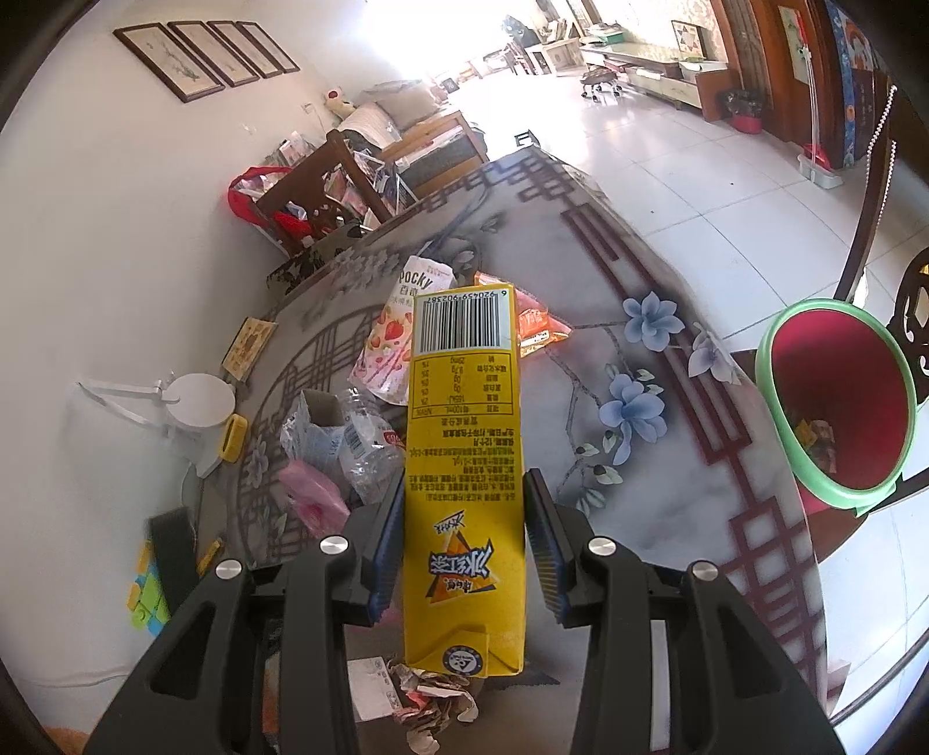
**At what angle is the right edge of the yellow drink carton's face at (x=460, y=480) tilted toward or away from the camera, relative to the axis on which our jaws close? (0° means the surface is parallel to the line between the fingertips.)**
Toward by 7 degrees

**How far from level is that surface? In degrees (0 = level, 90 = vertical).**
26 degrees

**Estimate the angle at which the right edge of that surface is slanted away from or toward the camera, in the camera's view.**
Toward by 7 degrees

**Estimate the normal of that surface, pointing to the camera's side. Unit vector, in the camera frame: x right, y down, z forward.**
x=-0.11, y=-0.33, z=-0.94

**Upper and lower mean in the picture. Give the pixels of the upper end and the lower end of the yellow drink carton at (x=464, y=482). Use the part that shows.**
(x=466, y=282) and (x=462, y=678)

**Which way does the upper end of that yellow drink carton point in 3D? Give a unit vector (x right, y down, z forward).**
x=0.01, y=-0.95, z=0.33

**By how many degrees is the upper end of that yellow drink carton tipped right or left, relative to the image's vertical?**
Right by 1 degree

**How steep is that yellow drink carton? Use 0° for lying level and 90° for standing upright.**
12 degrees

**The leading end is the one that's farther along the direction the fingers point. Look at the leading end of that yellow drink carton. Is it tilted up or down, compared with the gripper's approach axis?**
Up

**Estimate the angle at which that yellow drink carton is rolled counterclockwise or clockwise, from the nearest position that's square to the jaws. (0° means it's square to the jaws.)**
Clockwise by 1 degree

